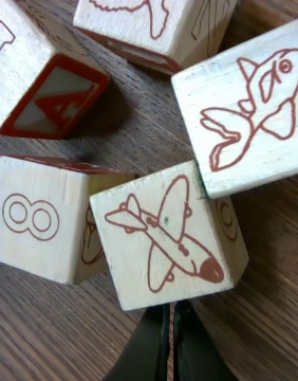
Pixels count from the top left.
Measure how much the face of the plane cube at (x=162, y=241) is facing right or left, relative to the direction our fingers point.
Left by 18°
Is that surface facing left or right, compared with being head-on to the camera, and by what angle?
Left by 19°
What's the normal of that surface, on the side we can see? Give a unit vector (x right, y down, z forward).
x=-0.36, y=0.04, z=-0.93
